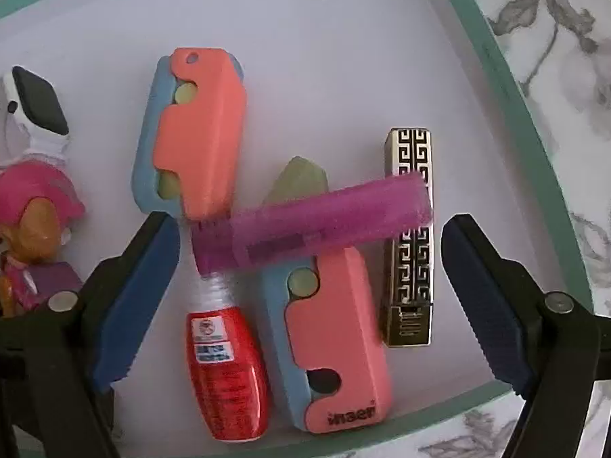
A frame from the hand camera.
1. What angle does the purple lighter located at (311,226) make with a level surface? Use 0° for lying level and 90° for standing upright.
8 degrees
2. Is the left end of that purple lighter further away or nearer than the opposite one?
Further away
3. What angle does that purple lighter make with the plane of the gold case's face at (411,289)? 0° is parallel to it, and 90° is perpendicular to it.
13 degrees
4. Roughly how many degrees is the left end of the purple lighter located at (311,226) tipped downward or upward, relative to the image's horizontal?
Downward by 13 degrees
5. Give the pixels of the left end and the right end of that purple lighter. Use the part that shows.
(193,250) and (428,196)
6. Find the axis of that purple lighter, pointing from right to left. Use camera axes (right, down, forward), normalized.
(-0.96, 0.22, 0.15)
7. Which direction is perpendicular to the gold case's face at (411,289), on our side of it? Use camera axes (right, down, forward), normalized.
(0.06, -0.04, -1.00)
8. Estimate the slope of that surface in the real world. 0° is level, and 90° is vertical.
6 degrees
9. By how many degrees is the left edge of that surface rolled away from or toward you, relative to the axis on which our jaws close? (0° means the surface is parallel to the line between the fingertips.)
Toward me by 3 degrees
